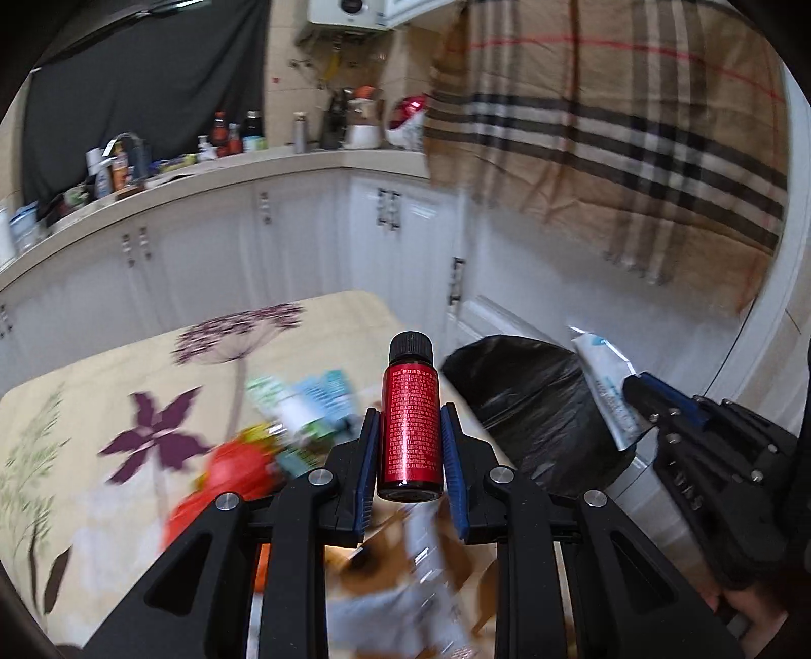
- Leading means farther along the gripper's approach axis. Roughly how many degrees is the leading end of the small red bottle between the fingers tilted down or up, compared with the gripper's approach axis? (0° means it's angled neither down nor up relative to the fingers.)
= Up by 30 degrees
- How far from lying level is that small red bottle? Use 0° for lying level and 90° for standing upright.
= 9 degrees
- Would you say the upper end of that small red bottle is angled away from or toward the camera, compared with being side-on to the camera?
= Away from the camera
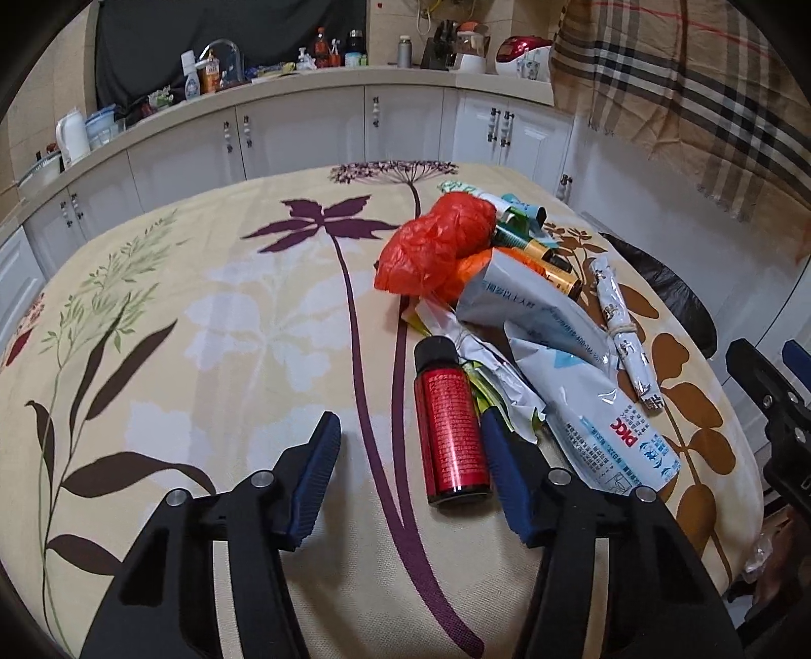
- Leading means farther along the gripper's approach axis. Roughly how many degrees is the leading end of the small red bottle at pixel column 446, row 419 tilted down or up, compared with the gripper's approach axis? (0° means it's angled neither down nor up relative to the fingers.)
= Up by 34 degrees
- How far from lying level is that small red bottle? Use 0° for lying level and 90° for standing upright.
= 1 degree
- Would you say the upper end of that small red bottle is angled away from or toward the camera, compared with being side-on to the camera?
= Away from the camera
